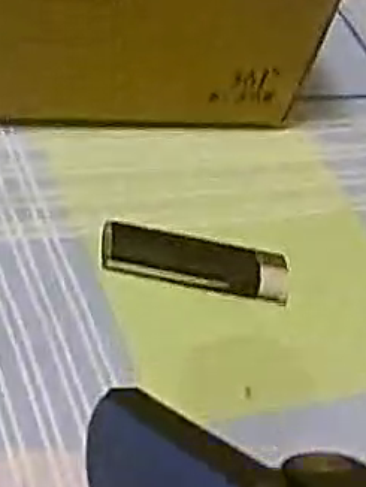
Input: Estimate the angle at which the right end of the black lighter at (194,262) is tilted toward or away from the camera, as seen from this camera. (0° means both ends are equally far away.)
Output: away by 14 degrees
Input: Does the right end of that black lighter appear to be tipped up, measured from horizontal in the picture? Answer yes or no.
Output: no
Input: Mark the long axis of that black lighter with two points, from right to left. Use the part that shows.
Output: (289,283) and (99,241)
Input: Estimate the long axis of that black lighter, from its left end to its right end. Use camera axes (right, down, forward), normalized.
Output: (0.95, 0.21, 0.23)
